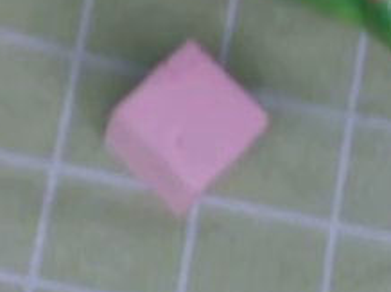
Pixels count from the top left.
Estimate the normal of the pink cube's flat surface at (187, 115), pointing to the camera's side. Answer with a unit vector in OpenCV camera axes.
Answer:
[0.17, -0.29, -0.94]
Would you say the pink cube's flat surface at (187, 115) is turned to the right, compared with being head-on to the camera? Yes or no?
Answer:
yes
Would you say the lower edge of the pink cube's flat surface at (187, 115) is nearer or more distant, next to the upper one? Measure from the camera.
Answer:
nearer
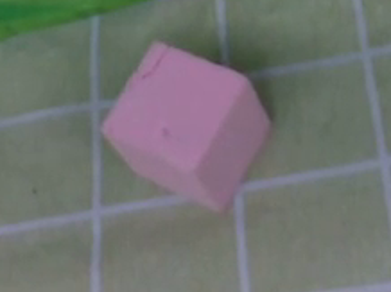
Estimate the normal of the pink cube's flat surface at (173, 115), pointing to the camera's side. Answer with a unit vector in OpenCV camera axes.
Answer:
[-0.28, -0.39, -0.88]
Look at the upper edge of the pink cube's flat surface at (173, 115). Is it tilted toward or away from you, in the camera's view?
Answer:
away
